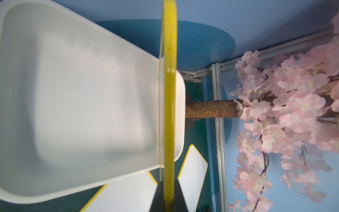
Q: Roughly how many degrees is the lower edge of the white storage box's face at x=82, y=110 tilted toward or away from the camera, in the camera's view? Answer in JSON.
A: {"direction": "toward", "degrees": 1}
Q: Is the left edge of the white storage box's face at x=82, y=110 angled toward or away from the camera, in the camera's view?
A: toward
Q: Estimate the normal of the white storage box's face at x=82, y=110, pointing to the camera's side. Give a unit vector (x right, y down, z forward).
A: x=0.73, y=-0.04, z=-0.69
